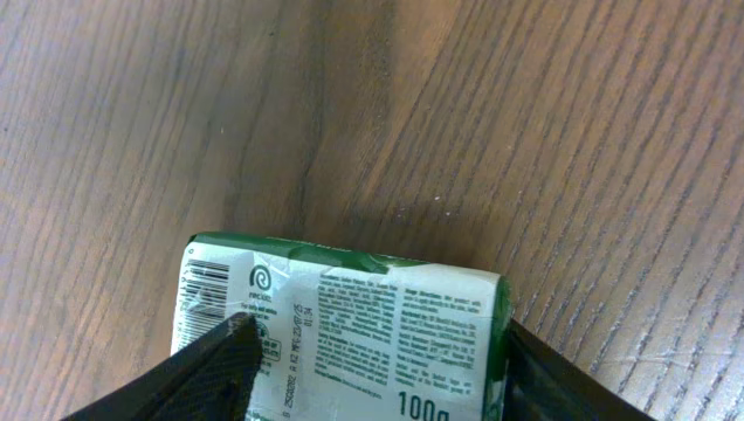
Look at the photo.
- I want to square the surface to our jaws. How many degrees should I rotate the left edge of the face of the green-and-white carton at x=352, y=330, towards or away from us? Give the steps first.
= Normal (right, down, forward): x=-0.34, y=-0.05, z=-0.94
Line between the fingertips: x=1.00, y=0.01, z=0.00
Result: Turn it 20° towards us.
